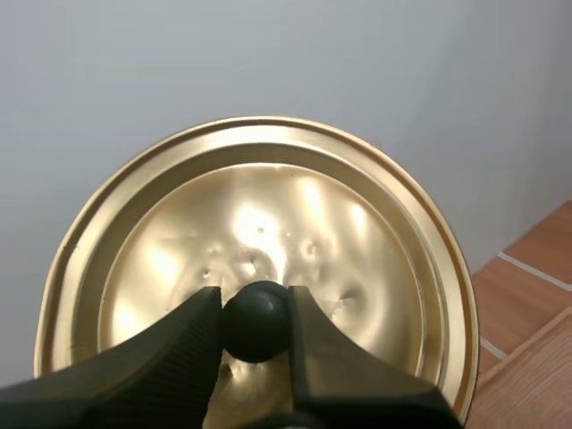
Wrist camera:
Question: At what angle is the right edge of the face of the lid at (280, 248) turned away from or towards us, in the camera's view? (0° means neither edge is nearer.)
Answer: Towards by 3 deg

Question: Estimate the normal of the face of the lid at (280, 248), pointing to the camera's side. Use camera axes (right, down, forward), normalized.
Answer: x=-0.03, y=-0.19, z=-0.98

